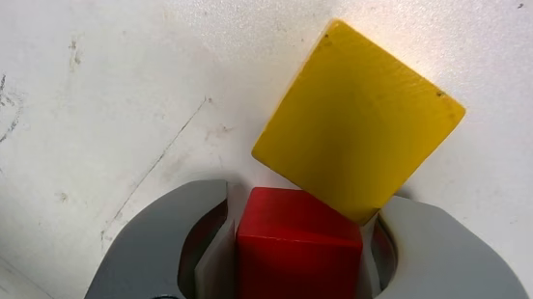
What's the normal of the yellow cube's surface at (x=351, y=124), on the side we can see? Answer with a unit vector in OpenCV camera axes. [-0.13, 0.23, -0.96]
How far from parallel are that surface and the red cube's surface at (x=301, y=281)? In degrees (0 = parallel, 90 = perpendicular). 2°
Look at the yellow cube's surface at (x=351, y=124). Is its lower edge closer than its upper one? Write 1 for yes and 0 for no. 0
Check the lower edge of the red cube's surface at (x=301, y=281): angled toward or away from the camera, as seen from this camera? Away
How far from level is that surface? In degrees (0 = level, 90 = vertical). 6°
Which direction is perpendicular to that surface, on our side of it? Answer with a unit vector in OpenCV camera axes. [-0.10, 0.21, -0.97]
